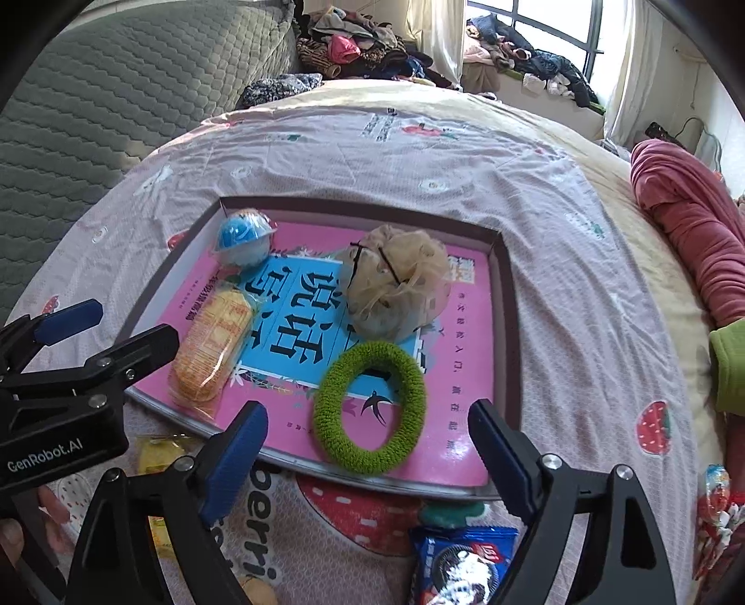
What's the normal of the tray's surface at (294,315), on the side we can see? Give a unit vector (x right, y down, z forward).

[0.02, -0.60, -0.80]

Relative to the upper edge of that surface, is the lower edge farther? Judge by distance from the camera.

Nope

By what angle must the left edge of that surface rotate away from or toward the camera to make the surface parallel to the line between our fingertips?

0°

